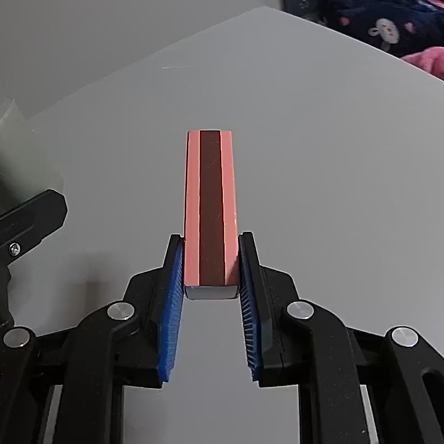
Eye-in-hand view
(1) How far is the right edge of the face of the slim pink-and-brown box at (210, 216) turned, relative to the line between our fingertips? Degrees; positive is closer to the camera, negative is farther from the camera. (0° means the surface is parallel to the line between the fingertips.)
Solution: 0
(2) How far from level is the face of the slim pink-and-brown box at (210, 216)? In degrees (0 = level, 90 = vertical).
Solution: 14°
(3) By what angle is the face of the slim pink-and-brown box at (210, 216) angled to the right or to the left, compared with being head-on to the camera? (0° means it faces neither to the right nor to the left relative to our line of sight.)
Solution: 0°
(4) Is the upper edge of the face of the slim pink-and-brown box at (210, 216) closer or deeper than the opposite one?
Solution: deeper
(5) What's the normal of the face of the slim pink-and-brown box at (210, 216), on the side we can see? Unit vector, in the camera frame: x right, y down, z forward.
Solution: x=0.03, y=-0.44, z=-0.90
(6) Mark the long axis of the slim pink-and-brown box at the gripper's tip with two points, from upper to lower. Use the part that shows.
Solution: (211, 130) and (211, 299)
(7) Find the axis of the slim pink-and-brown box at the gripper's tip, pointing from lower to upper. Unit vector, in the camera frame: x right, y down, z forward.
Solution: x=-0.02, y=-0.90, z=0.44
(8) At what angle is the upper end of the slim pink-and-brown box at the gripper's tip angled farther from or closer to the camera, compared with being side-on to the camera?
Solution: 29° farther from the camera
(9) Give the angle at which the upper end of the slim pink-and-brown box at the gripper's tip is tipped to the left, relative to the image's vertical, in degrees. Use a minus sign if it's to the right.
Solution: 0
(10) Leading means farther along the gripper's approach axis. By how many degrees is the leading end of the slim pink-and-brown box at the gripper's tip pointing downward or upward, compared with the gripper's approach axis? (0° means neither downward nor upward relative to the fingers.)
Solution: 39° upward
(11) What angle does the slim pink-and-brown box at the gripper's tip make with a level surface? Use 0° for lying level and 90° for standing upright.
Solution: 8°
